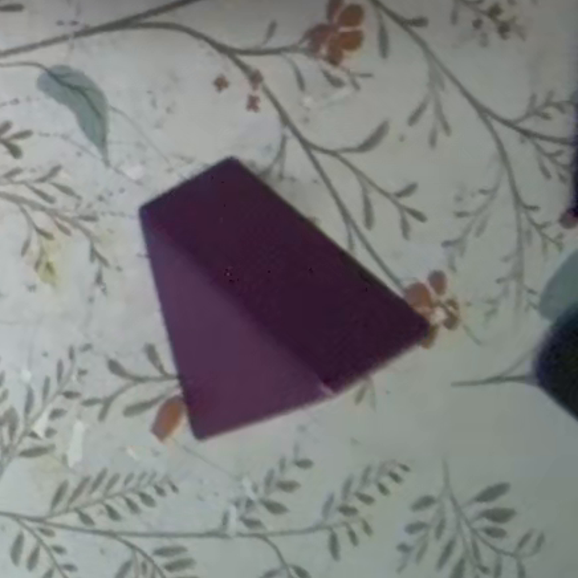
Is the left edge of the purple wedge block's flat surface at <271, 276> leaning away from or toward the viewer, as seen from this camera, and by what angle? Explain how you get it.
Normal (right, down, forward): (0.52, -0.42, -0.74)
Result: toward by 35 degrees
